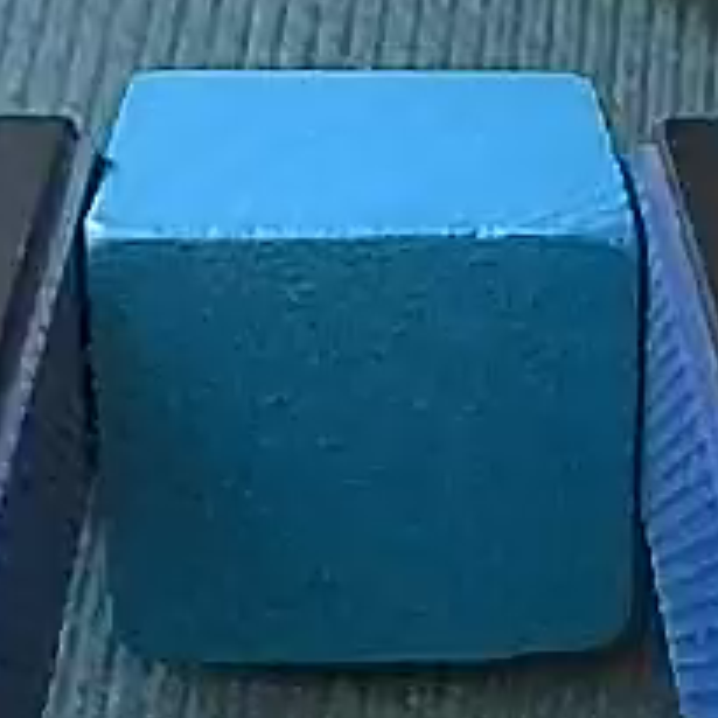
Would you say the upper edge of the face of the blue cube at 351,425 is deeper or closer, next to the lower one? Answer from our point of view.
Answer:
closer
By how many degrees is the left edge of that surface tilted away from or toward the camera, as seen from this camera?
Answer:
2 degrees toward
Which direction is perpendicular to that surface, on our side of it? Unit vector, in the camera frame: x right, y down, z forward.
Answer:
x=0.03, y=0.55, z=-0.83
